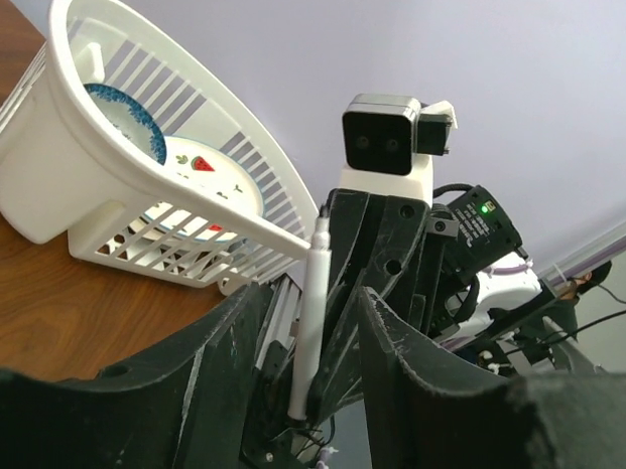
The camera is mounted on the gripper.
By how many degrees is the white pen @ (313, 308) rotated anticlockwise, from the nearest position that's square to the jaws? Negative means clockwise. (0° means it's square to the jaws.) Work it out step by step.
Ends: upper (327, 206); lower (297, 420)
Axis, lower to upper (right, down, forward): x=0.13, y=-0.98, z=-0.15
Fingers: x=0.02, y=-0.75, z=0.66
Result: -10
